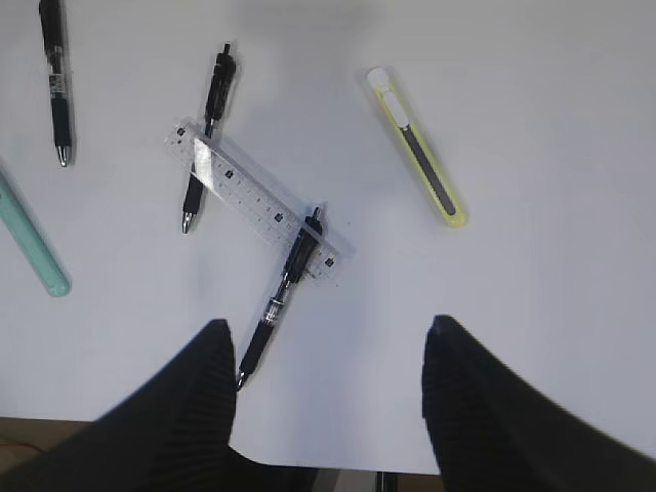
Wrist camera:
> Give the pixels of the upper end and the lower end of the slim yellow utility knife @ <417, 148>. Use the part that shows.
<372, 68> and <461, 226>
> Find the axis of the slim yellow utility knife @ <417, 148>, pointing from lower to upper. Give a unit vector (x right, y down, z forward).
(-0.48, -0.87, 0.01)
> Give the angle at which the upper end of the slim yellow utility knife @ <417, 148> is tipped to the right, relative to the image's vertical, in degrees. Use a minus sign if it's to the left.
-30
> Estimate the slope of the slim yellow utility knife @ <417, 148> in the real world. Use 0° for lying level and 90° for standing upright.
3 degrees
